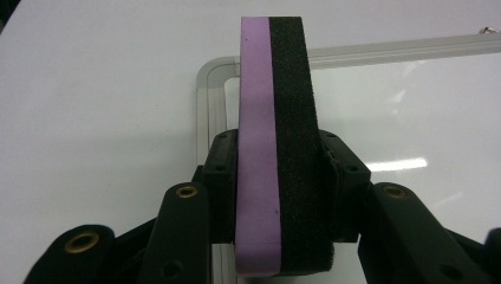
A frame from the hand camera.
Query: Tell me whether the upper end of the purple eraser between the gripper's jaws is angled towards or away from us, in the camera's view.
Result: away from us
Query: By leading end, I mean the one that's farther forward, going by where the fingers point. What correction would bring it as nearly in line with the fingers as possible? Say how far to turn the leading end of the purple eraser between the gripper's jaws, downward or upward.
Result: turn it 49° downward
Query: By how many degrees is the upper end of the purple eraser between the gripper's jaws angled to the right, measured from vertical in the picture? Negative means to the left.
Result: -1
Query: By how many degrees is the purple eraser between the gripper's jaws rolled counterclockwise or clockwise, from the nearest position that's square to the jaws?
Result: 1° counterclockwise
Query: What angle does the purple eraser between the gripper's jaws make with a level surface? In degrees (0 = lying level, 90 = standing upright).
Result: 5°
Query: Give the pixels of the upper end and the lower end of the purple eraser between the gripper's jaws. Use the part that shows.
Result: (255, 18) and (260, 276)
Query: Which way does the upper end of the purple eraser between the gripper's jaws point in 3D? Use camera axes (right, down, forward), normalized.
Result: (-0.01, -0.92, 0.40)
